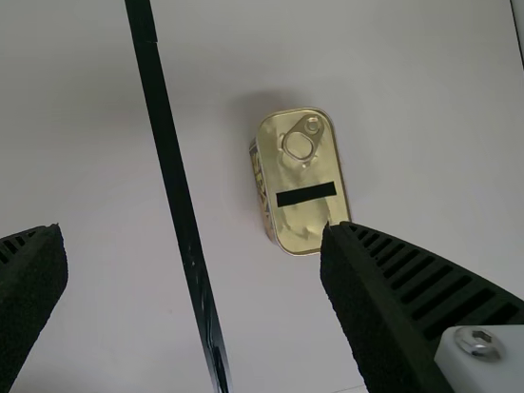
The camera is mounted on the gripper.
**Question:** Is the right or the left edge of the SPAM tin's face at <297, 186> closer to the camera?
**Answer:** Left.

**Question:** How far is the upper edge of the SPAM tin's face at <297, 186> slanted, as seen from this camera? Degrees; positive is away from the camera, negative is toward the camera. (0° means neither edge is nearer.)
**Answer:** 5

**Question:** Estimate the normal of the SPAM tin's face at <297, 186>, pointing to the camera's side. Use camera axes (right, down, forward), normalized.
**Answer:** x=0.18, y=-0.07, z=-0.98

